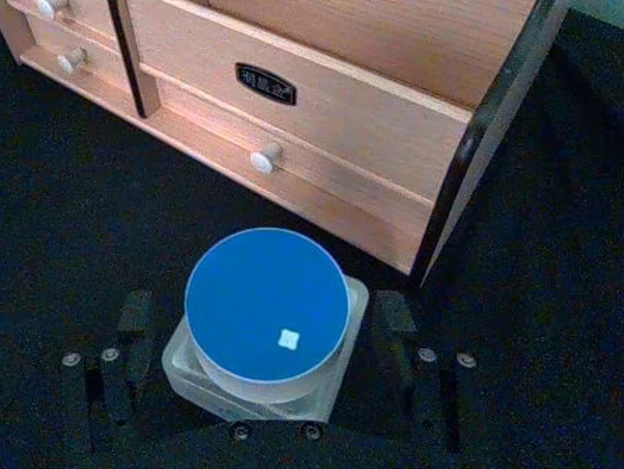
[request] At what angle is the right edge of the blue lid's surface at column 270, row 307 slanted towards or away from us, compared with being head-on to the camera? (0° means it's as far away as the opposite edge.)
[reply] 0°.
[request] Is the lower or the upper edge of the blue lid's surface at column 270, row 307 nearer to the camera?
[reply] The lower edge.
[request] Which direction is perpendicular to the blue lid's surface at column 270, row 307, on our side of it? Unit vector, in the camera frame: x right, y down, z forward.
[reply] (0.06, -0.55, -0.83)
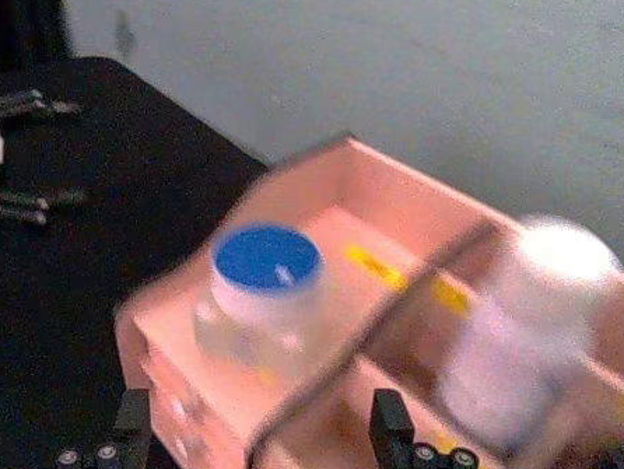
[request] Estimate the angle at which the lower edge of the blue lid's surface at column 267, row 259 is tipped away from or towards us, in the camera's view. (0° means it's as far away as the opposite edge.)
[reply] Towards us by 52°.
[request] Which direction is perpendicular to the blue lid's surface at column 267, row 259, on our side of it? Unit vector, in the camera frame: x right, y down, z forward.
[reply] (0.08, -0.82, -0.57)
